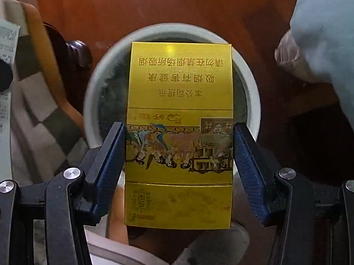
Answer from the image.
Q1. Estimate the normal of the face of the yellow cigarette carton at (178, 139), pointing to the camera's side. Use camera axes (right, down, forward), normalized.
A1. [-0.03, 0.00, -1.00]

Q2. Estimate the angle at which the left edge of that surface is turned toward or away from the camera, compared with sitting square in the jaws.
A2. 1° away.

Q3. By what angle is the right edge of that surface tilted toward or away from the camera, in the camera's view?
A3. 2° toward.

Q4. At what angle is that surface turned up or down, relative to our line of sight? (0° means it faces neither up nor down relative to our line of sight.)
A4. 2° down.

